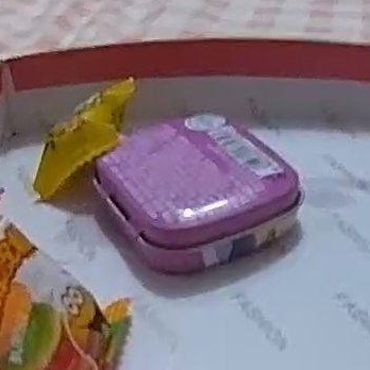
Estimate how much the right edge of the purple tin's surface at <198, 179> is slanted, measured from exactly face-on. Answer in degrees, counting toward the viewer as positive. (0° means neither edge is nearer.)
6
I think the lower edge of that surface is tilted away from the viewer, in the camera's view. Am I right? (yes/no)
No
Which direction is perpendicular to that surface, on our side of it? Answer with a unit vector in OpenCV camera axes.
x=-0.08, y=-0.81, z=-0.58
